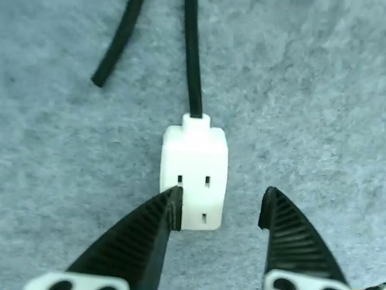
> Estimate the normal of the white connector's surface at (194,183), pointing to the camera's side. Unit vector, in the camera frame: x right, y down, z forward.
(0.03, 0.44, -0.90)
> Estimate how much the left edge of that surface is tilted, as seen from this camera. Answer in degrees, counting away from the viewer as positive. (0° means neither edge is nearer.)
-3
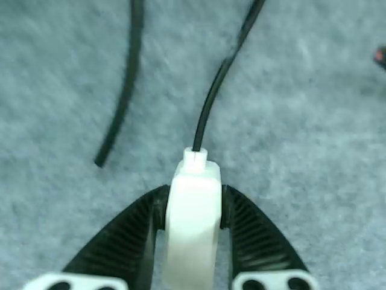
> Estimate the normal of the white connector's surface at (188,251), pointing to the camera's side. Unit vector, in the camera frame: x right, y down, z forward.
(-0.08, 0.13, -0.99)
